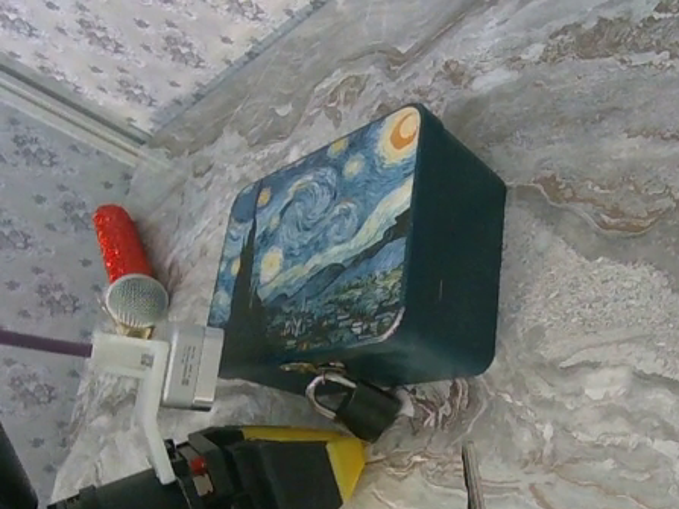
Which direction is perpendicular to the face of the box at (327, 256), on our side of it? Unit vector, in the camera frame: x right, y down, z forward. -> (-0.75, -0.37, -0.54)
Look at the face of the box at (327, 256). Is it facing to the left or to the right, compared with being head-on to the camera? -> left
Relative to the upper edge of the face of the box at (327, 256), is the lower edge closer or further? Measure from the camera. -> closer
